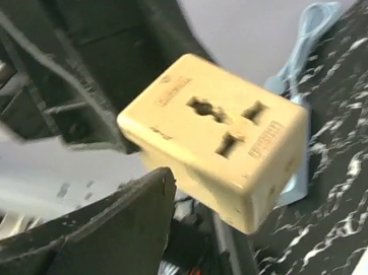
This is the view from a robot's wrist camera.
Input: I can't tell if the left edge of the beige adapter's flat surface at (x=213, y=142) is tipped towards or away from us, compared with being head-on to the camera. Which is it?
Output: away
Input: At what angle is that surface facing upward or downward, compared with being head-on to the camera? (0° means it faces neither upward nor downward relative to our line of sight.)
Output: 33 degrees up
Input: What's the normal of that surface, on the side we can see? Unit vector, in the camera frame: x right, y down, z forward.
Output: [-0.20, -0.55, -0.81]
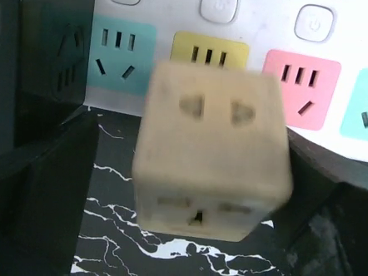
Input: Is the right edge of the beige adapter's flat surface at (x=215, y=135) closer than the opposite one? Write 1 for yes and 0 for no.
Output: 0
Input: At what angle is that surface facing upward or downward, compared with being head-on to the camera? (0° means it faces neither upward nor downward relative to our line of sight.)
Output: 28 degrees up
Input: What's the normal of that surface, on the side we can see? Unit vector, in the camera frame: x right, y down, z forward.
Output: [0.13, -0.45, -0.88]
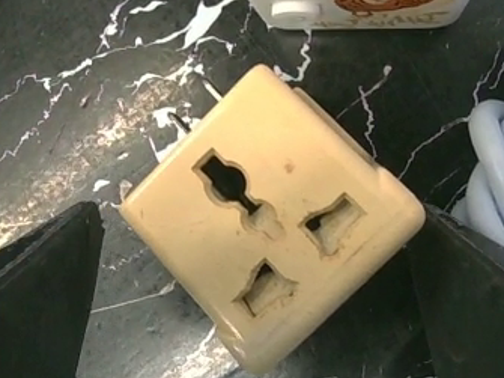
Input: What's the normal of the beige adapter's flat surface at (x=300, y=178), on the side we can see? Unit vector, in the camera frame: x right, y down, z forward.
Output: [-0.20, 0.10, -0.97]
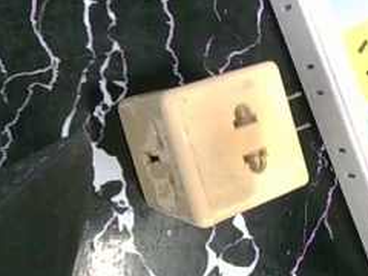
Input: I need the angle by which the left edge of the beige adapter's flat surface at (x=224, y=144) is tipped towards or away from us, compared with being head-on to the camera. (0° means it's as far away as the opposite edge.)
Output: 23 degrees towards
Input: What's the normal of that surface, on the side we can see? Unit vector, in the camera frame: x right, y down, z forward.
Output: [0.32, 0.00, -0.95]
